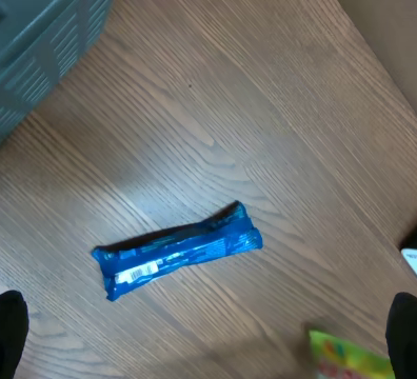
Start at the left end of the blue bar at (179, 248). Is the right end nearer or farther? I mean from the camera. farther
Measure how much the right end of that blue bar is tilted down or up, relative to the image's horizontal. up by 18 deg
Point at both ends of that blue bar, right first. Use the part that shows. (257, 223) and (96, 275)
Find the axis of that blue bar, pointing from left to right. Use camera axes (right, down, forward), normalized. [0.92, -0.26, 0.28]
